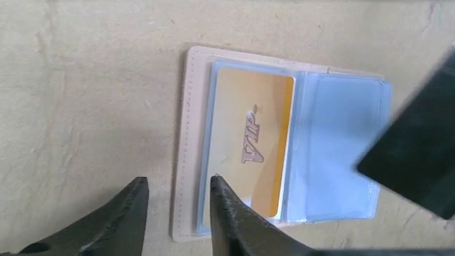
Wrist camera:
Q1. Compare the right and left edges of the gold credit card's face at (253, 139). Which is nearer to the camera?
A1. left

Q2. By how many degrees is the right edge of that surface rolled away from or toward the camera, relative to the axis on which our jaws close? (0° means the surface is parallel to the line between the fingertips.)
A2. away by 26°

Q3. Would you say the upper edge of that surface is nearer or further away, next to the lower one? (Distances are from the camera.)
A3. nearer

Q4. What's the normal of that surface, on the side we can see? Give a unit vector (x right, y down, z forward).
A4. x=0.53, y=0.09, z=-0.84

